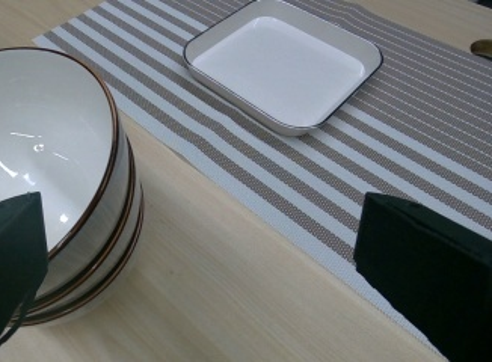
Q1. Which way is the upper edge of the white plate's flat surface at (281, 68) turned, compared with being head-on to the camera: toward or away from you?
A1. Away.

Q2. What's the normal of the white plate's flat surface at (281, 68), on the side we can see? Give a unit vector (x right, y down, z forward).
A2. [0.17, -0.52, -0.84]

